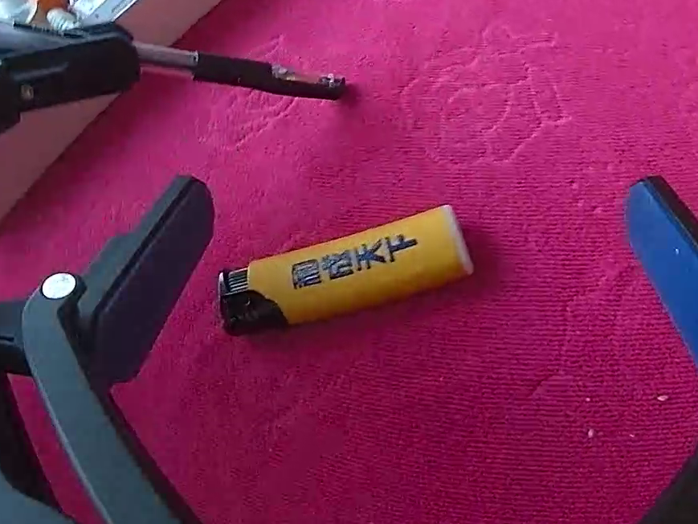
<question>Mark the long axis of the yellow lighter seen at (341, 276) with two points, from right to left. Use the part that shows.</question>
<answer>(463, 238) and (217, 304)</answer>
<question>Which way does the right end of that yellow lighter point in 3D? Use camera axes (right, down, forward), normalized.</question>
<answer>[0.92, -0.28, -0.27]</answer>
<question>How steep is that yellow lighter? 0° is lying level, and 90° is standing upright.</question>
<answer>0°</answer>
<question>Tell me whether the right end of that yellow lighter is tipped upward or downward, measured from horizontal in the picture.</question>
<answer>Up</answer>
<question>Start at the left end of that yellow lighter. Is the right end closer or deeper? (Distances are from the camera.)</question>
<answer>Closer</answer>
